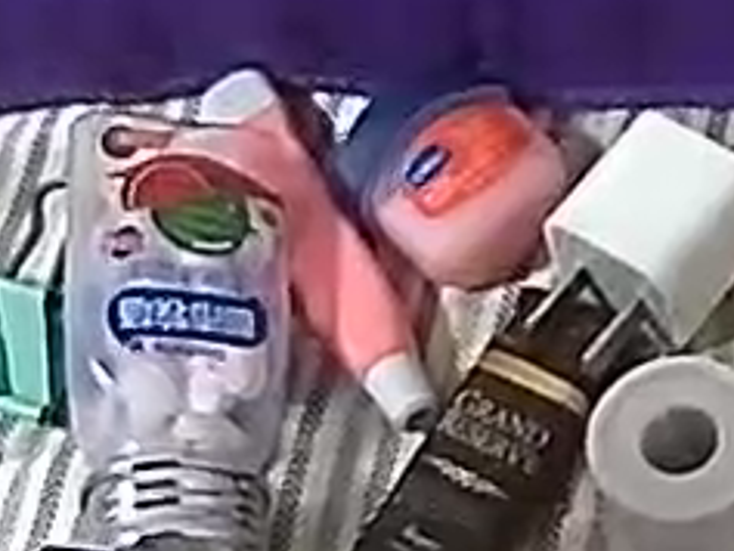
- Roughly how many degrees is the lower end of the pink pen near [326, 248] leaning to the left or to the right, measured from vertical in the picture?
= 29° to the right
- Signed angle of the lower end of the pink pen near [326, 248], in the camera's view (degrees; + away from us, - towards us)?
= -36
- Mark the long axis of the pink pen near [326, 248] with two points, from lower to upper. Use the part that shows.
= [424, 422] and [232, 73]
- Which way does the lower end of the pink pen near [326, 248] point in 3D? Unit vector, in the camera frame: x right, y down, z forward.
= (0.41, 0.72, -0.57)
